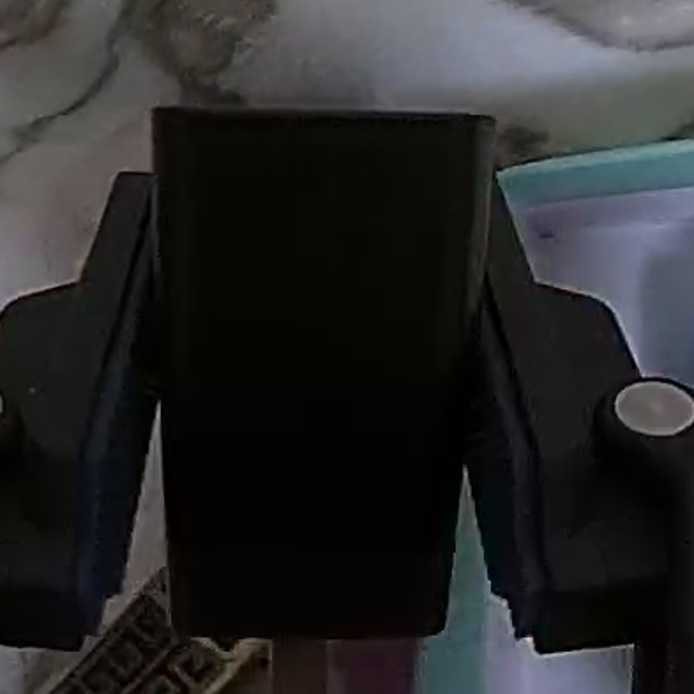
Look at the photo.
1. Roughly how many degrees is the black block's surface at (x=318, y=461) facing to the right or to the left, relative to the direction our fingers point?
0°.
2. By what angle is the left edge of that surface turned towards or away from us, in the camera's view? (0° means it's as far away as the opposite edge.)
Towards by 2°.
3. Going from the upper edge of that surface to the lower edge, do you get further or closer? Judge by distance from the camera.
Further.
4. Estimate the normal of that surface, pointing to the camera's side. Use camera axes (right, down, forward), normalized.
x=0.05, y=0.49, z=-0.87
